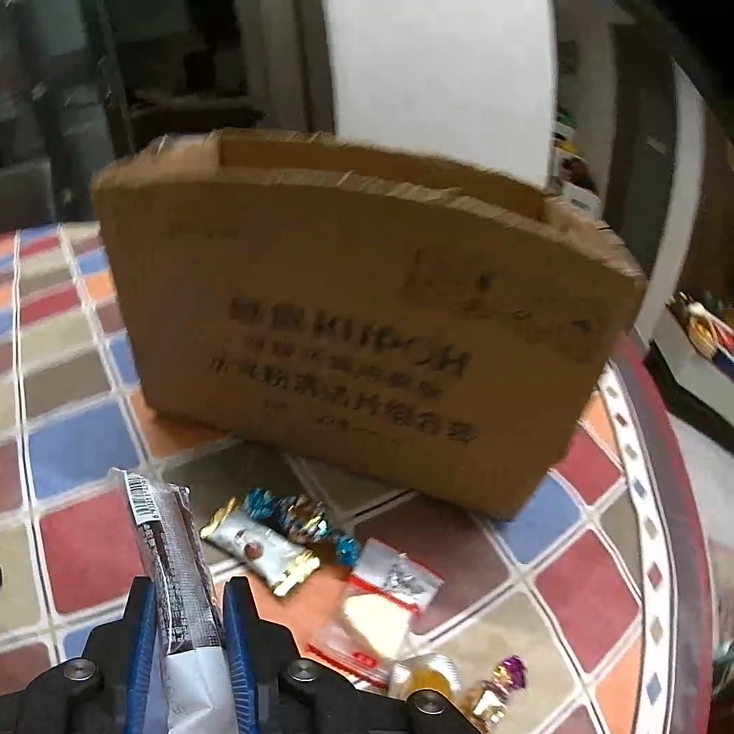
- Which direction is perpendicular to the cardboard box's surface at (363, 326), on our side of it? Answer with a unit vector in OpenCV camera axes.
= x=-0.20, y=0.57, z=-0.79
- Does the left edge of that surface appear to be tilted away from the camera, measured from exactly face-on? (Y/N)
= Y
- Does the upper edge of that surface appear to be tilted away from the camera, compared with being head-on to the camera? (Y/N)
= N
